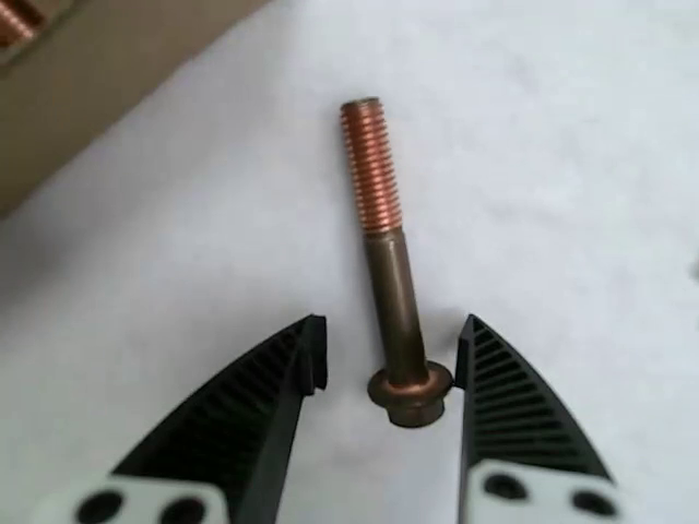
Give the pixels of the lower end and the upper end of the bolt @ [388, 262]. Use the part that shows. [417, 427] and [359, 99]
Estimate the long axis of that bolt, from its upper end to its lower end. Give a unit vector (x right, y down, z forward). [0.19, 0.95, 0.25]
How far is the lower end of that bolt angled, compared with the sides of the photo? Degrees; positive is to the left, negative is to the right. -10
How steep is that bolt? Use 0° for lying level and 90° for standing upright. 4 deg
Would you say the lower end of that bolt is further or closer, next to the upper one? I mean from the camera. further
